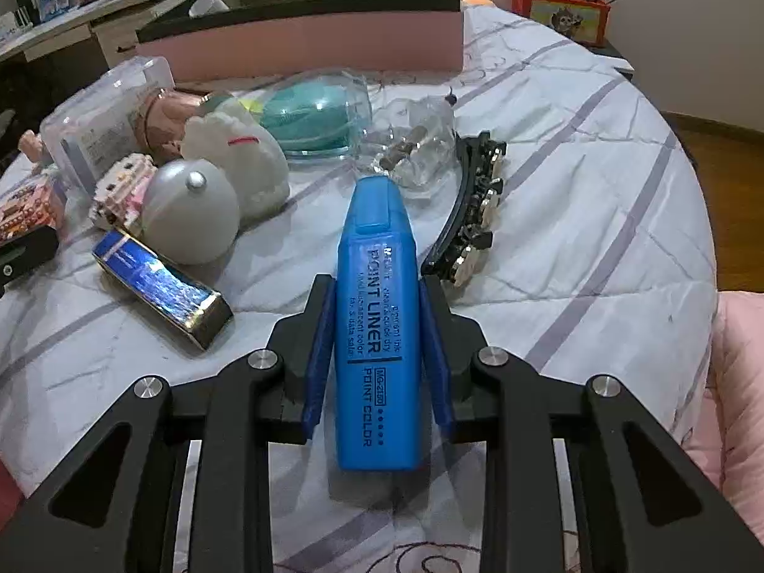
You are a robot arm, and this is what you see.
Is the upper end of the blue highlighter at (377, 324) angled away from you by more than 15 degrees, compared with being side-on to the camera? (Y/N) Y
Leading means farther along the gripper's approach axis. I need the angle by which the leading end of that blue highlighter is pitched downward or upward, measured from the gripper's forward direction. Up by 32 degrees
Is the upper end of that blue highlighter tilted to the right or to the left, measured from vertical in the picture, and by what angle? 0 degrees
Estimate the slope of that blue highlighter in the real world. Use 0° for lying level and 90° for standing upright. 5 degrees
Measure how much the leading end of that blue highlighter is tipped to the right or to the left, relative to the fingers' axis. 0 degrees
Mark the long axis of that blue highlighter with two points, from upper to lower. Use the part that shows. (376, 176) and (378, 470)
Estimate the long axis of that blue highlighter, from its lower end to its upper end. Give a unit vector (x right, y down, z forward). (-0.01, -0.87, 0.48)
